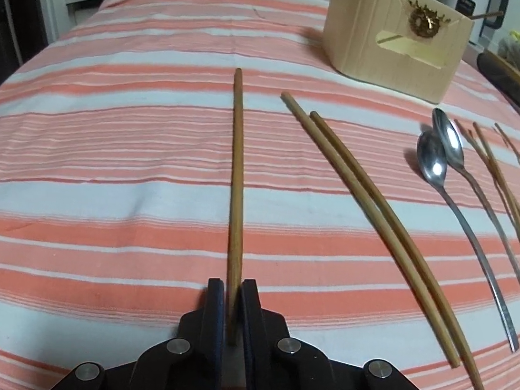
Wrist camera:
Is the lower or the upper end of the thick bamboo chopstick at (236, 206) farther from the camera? the upper end
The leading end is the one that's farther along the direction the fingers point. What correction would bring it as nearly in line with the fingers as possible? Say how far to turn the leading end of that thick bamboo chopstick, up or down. turn it down by 37°
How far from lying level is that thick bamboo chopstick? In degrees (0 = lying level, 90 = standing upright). 0°
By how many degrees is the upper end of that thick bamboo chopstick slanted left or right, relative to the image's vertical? right by 1°
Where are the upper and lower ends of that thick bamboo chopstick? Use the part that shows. (239, 68) and (232, 345)
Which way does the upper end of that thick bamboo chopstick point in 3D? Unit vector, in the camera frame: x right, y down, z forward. x=-0.03, y=-0.75, z=0.66
